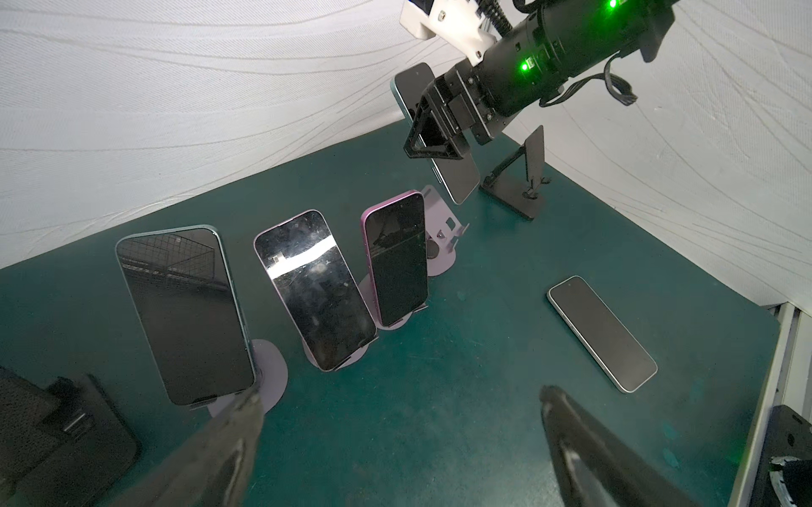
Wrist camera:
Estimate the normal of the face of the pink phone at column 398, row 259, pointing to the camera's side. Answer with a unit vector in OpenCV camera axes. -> [0.57, 0.45, -0.69]
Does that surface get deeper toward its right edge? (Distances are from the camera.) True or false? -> True
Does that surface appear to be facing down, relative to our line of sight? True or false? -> True
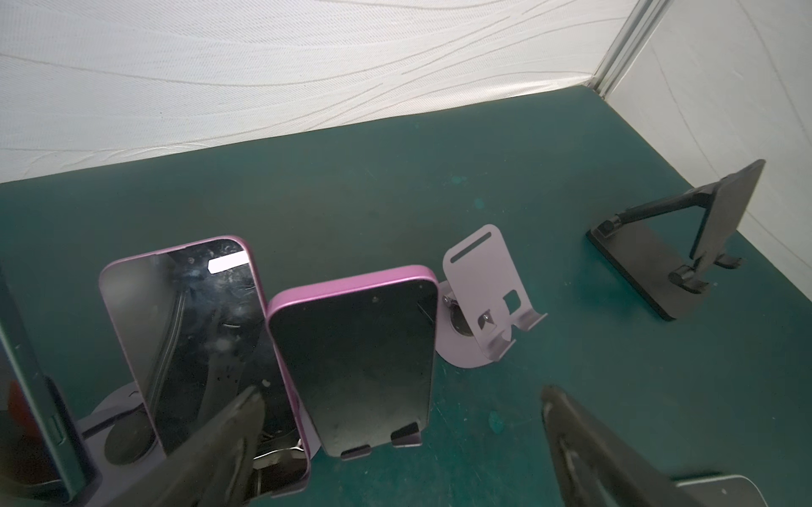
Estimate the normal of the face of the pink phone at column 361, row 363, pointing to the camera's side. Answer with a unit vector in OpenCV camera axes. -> [0.25, 0.60, -0.75]
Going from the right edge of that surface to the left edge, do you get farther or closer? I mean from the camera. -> Closer
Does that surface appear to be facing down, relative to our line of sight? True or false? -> True
